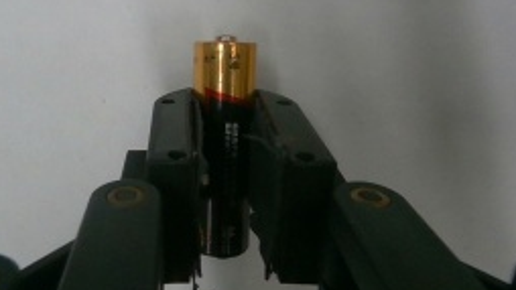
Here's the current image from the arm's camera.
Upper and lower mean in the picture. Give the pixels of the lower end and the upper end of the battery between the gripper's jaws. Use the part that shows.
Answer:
224,256 and 226,35
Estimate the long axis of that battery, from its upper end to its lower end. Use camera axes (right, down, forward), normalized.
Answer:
[-0.02, 0.99, 0.14]
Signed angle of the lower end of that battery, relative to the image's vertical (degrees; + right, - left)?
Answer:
-1
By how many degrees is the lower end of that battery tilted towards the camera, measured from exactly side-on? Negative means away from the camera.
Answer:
-9
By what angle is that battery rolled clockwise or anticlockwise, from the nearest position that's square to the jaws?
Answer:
0 degrees
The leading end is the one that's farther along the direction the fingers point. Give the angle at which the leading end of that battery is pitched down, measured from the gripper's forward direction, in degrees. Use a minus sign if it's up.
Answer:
-75
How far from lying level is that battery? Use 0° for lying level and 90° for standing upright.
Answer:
4 degrees
